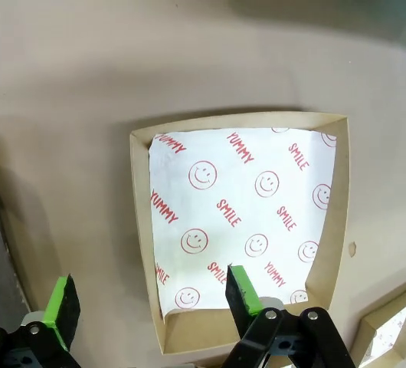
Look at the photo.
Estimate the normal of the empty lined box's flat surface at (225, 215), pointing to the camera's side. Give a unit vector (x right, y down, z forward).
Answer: x=0.23, y=0.20, z=-0.95
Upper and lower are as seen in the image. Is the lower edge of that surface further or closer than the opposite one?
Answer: Further.
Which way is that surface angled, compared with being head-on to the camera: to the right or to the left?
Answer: Right.
